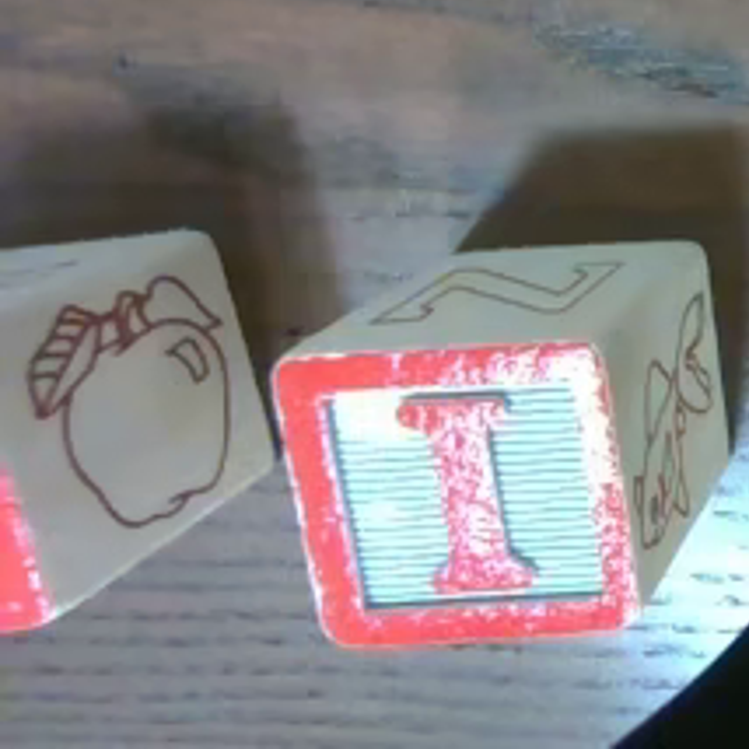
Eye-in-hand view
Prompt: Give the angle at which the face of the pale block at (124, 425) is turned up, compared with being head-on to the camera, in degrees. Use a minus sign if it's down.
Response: 6

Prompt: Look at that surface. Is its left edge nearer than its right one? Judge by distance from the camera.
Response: Yep

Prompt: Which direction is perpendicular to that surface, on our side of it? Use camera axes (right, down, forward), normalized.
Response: [0.83, -0.08, -0.56]

